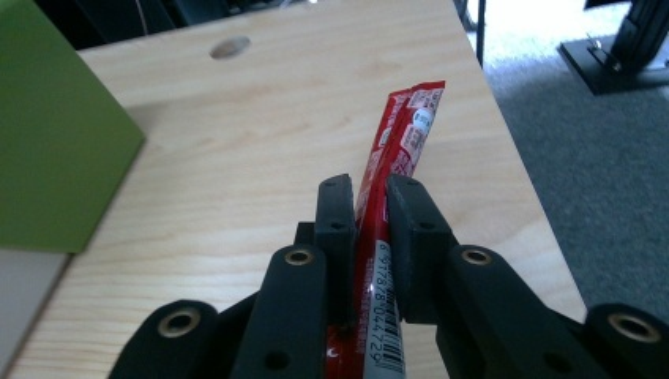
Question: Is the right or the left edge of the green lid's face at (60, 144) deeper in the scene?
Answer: right

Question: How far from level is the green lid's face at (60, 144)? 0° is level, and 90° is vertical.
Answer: 90°

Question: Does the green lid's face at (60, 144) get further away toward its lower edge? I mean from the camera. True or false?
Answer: false

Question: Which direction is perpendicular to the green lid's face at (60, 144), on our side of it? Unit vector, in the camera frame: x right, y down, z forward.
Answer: x=0.98, y=-0.13, z=-0.17

